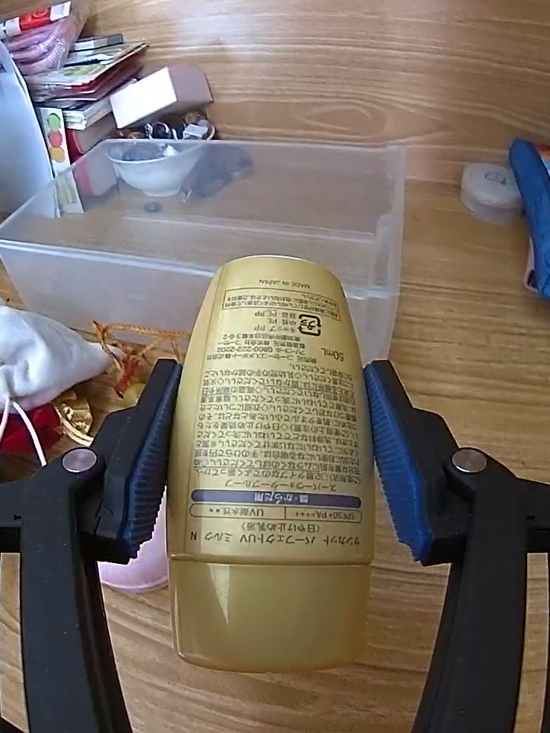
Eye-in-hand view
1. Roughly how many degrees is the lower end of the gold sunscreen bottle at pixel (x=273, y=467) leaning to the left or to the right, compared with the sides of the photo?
3 deg to the left
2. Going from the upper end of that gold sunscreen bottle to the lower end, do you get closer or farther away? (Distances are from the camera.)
Closer
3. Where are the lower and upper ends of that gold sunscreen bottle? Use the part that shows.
(x=261, y=672) and (x=284, y=257)
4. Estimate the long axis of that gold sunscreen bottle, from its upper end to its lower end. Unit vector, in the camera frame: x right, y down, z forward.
x=-0.05, y=0.93, z=-0.37
